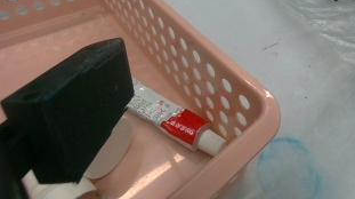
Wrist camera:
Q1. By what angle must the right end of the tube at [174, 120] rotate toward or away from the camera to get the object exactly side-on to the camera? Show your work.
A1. Ends: right [222, 151]; left [124, 89]
Axis, left to right (right, down, forward): x=0.75, y=0.46, z=-0.48
Result: Turn it away from the camera by 28 deg.

